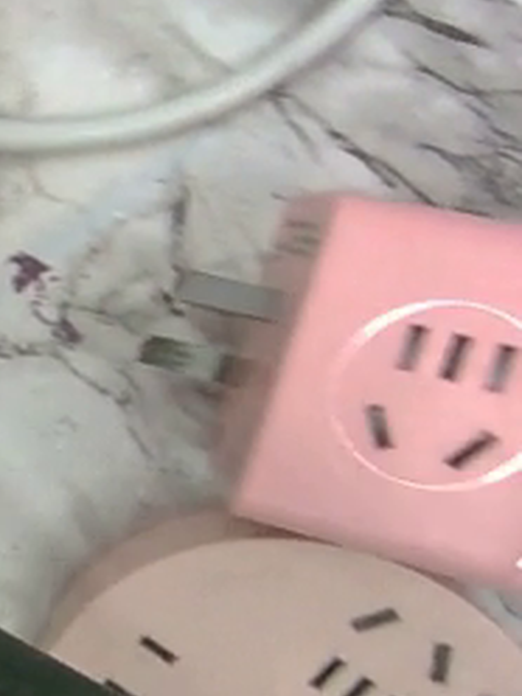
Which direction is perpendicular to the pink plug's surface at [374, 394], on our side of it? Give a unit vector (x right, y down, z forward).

x=0.11, y=0.12, z=-0.99

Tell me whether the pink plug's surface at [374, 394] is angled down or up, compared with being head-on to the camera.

down

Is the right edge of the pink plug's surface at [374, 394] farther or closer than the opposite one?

farther

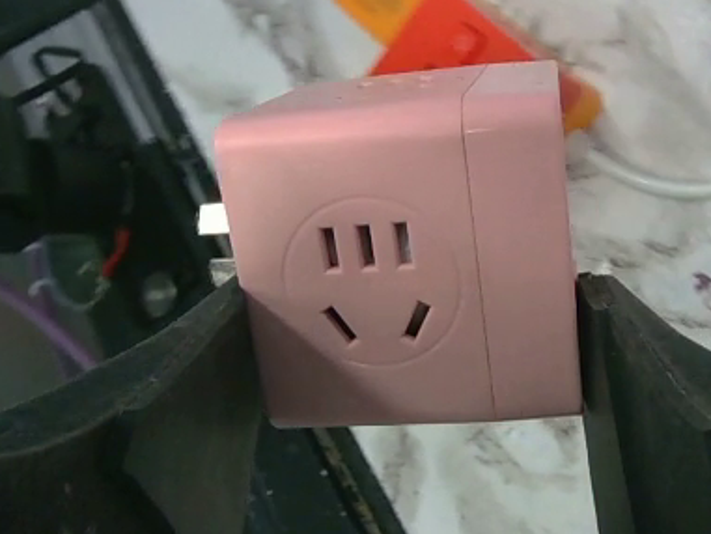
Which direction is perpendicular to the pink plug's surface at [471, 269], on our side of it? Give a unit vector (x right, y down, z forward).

x=-0.26, y=0.36, z=-0.90

